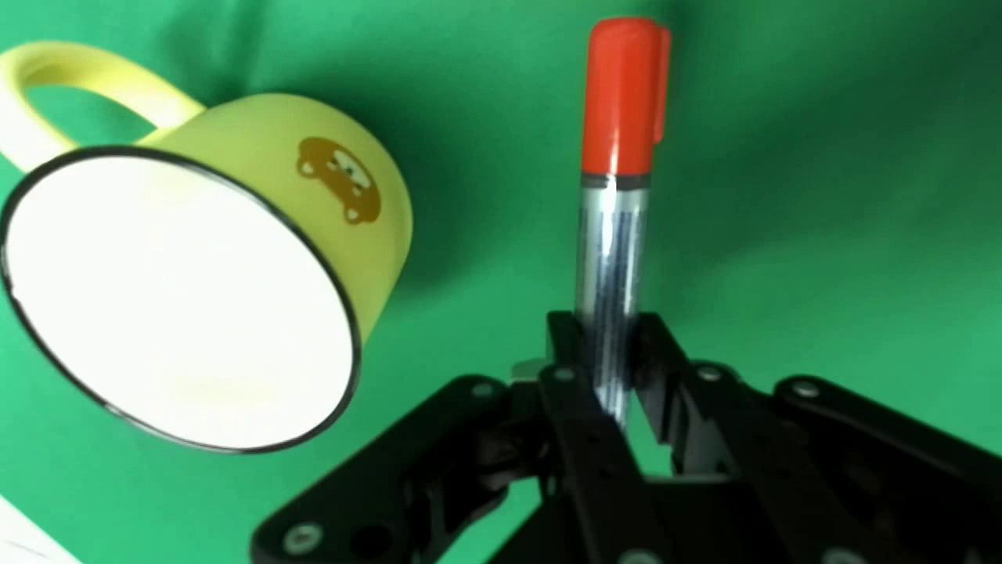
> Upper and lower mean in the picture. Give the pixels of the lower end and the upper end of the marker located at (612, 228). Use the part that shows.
(598, 423) and (628, 18)
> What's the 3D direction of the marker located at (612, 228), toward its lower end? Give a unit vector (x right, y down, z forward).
(-0.02, 0.96, 0.28)
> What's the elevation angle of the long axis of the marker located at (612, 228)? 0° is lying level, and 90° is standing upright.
15°
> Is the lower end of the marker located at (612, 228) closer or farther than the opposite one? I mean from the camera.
Farther
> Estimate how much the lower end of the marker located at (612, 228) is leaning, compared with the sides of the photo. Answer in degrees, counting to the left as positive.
4
